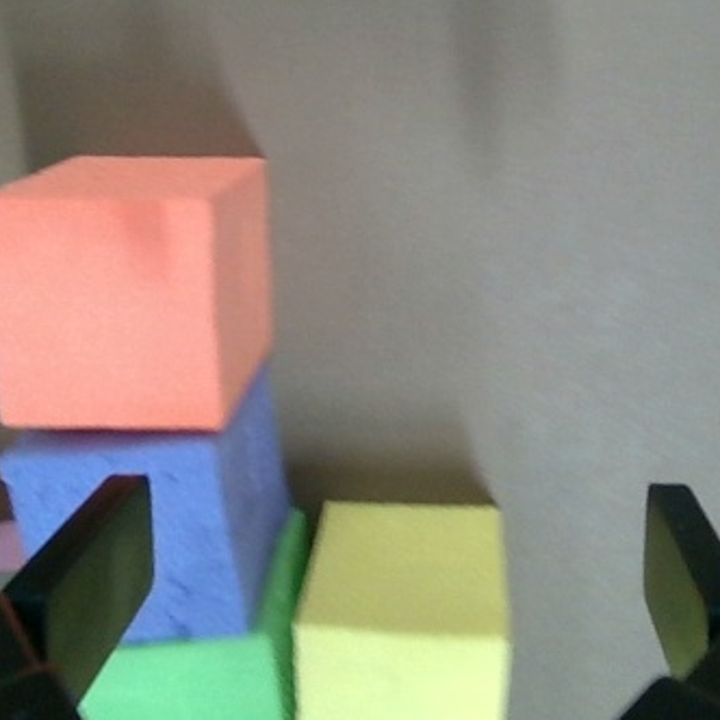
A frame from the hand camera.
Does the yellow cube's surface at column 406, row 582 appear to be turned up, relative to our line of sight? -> Yes.
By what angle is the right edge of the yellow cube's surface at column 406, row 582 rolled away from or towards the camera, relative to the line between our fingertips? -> 0 degrees.
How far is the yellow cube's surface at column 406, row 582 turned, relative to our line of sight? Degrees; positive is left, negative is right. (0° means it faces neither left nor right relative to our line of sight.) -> 4
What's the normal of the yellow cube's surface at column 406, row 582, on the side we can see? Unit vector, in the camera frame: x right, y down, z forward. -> (-0.05, -0.92, -0.39)
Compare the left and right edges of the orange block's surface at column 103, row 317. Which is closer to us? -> The right edge.
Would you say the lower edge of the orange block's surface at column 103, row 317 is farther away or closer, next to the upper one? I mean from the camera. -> Farther away.
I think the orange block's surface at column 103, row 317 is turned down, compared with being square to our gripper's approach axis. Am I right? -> Yes.
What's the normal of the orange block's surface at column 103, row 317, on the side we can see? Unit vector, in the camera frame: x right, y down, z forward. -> (-0.11, 0.40, -0.91)
